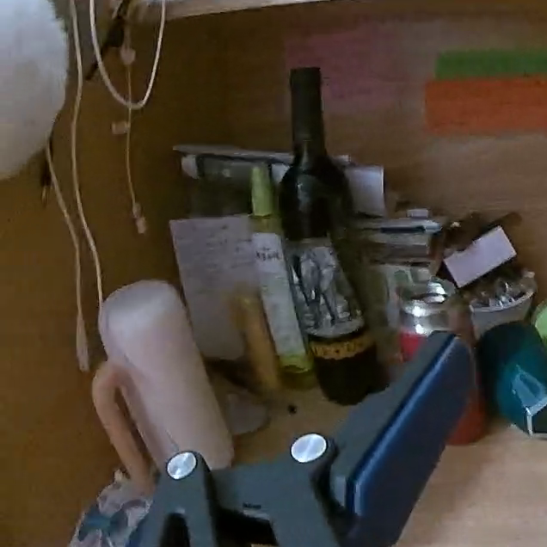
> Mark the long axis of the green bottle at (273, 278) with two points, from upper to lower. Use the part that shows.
(259, 164) and (300, 389)
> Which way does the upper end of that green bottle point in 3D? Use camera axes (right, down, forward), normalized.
(-0.16, -0.94, -0.30)
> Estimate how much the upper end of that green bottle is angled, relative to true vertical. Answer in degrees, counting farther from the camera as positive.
1
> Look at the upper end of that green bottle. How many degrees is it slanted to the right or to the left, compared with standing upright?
3 degrees to the right.
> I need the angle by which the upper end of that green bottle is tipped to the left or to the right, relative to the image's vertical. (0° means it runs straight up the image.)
10 degrees to the left.
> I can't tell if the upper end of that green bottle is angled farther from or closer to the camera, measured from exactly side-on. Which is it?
Closer to the camera.
